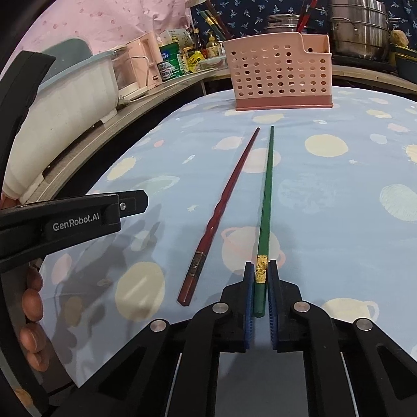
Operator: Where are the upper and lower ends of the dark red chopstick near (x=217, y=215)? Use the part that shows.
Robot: (x=258, y=127) and (x=181, y=305)
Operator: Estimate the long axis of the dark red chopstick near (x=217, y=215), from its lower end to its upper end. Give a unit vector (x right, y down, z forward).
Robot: (0.35, -0.73, 0.59)
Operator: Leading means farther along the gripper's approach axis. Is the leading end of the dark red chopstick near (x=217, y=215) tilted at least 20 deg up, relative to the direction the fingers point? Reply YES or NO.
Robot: YES
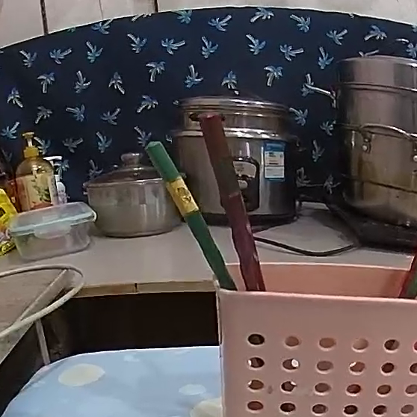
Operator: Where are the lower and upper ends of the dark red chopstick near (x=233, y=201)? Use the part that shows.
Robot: (x=256, y=292) and (x=206, y=112)
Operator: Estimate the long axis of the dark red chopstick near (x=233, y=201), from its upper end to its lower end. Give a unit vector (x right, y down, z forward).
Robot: (0.24, 0.84, 0.49)
